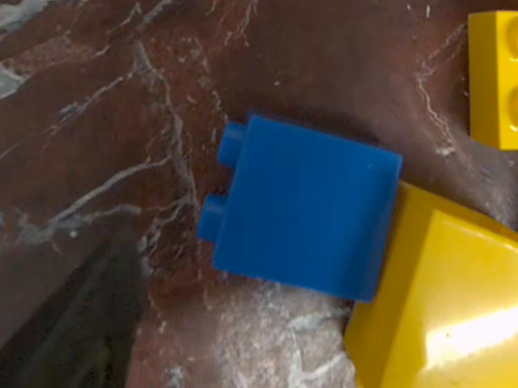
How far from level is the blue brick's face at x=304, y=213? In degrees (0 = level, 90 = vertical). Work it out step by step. Normal (right, down, forward): (0.06, 0.23, -0.97)
Up: (0.07, 0.21, -0.98)
Result: 1°
